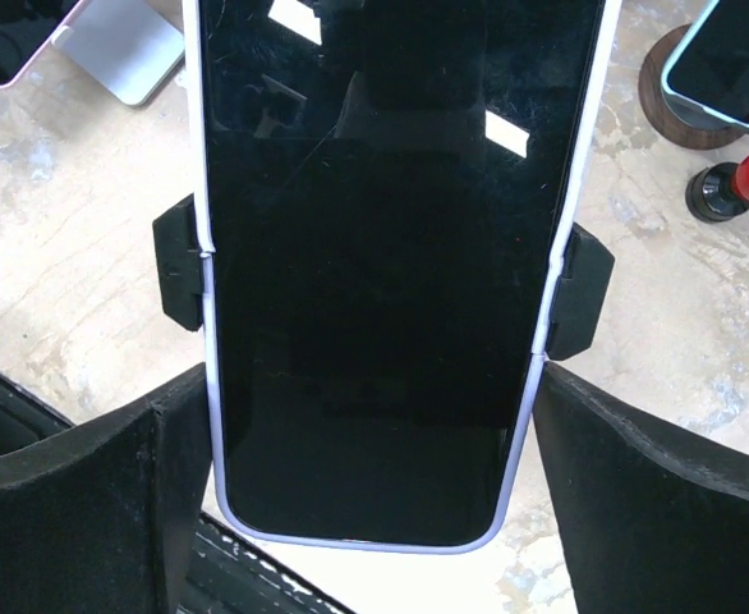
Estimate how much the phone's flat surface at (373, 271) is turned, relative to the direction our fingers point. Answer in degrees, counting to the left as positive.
2
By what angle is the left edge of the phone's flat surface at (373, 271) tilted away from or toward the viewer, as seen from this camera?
away from the viewer by 2 deg
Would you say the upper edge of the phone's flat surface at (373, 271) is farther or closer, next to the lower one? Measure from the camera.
closer
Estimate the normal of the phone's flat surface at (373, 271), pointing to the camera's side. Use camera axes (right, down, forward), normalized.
x=-0.04, y=0.41, z=-0.91
